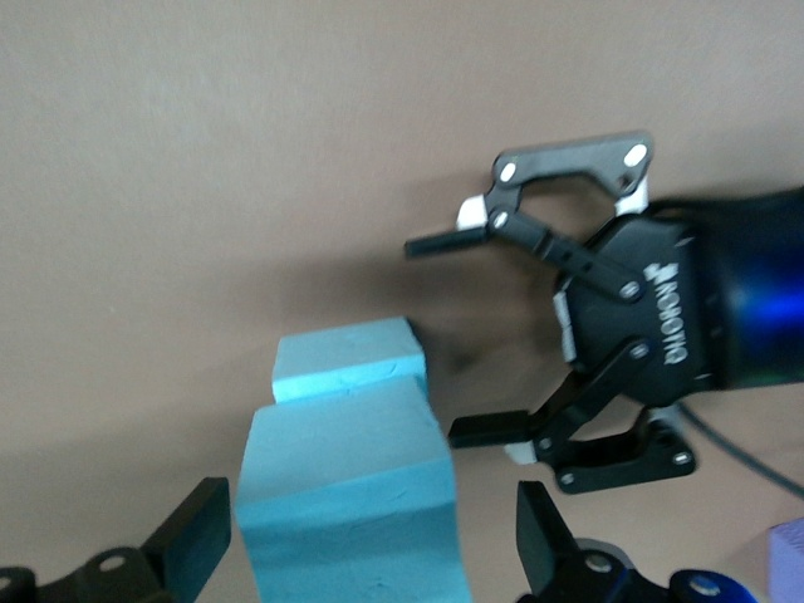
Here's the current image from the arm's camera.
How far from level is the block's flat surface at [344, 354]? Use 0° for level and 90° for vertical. 89 degrees
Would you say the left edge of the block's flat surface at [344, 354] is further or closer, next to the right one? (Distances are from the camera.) further
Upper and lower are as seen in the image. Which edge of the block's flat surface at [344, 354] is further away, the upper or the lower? upper
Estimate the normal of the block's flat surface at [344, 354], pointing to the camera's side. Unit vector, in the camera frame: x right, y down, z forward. x=-0.11, y=-0.96, z=-0.26
